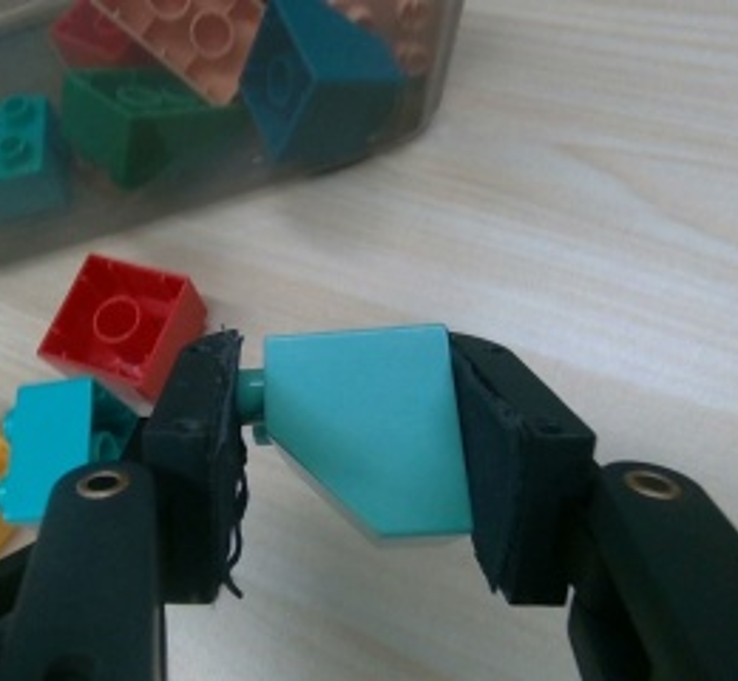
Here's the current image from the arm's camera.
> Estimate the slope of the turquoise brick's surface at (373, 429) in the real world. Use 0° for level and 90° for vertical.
5°
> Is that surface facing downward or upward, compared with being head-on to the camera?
Up
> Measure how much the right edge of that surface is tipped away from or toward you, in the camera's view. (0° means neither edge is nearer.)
2° away
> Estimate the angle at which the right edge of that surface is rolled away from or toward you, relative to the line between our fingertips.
6° toward
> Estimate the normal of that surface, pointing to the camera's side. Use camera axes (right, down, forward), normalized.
[0.03, -0.35, -0.94]
